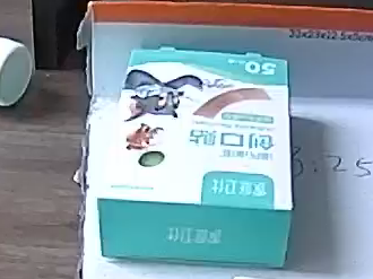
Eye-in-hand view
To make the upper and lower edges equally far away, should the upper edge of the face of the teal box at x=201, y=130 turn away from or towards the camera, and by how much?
turn it towards the camera by 52 deg
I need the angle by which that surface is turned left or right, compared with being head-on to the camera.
right by 4 deg
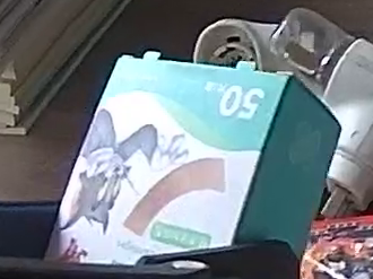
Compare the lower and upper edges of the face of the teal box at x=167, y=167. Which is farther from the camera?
upper
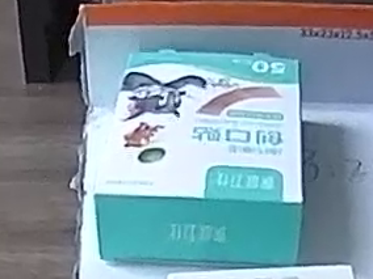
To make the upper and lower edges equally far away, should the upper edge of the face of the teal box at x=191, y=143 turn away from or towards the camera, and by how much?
turn it towards the camera by 55 deg
